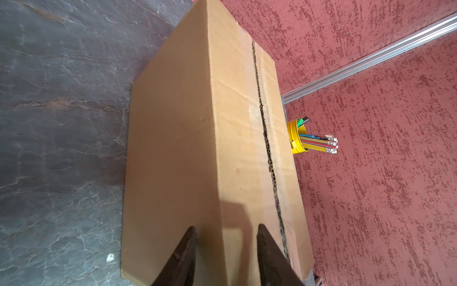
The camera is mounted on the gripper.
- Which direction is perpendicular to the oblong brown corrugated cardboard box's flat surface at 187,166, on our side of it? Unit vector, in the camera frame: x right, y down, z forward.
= (-0.66, -0.12, -0.74)
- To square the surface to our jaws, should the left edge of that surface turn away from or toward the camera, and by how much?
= Turn it 42° toward the camera.
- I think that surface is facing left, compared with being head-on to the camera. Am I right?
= Yes.
